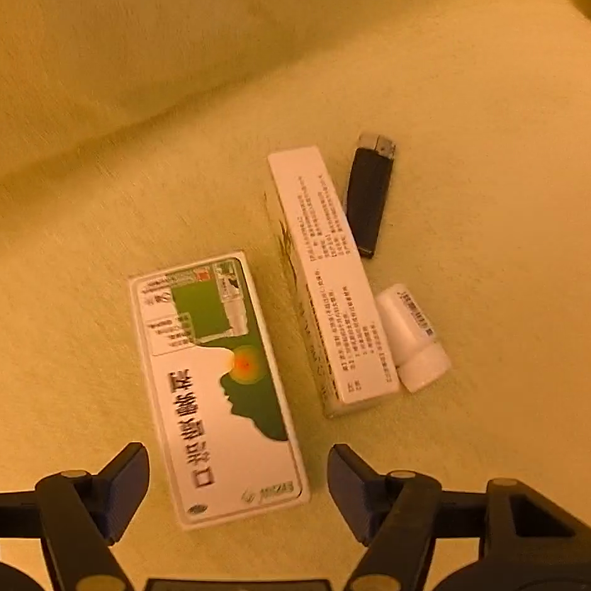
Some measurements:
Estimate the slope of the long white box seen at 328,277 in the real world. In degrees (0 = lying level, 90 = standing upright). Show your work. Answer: Ends: lower 363,408; upper 288,148
Axis, upper to lower (right, down, forward): [0.24, 0.93, -0.28]
Up: [0.06, -0.37, -0.93]
Result: 4°
